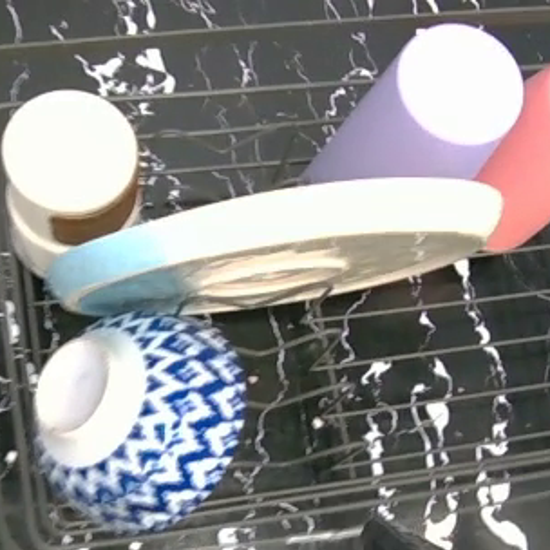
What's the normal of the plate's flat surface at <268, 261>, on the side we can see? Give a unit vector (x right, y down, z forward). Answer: [0.16, 0.97, -0.18]
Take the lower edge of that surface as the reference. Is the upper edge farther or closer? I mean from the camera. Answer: Closer.
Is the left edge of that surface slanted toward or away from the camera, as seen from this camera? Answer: Toward the camera.
